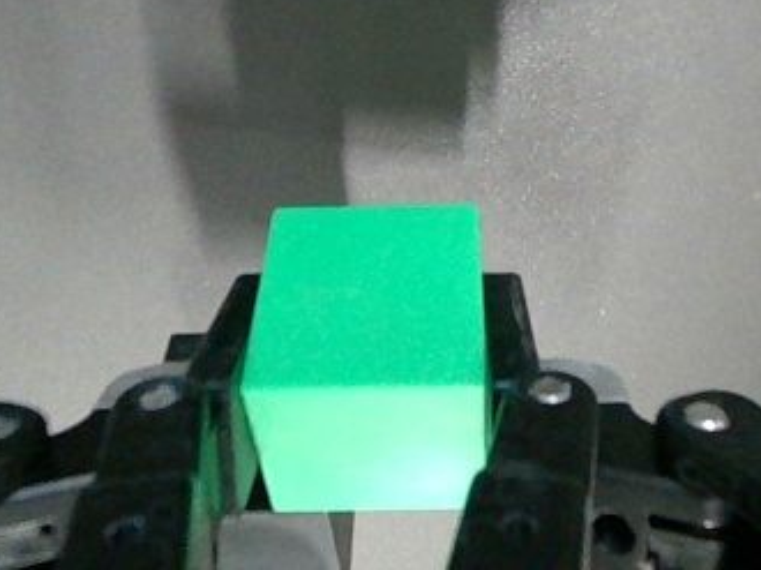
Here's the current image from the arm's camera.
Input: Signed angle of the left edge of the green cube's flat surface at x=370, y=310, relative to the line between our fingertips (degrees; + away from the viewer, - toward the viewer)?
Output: -1
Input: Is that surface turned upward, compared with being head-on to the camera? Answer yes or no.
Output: Yes.
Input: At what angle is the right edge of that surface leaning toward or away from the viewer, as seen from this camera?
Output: 4 deg toward the viewer.
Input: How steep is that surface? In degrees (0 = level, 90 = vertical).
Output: 90 deg.
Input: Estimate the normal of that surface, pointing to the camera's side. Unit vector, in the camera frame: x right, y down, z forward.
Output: x=-0.05, y=-0.64, z=-0.76
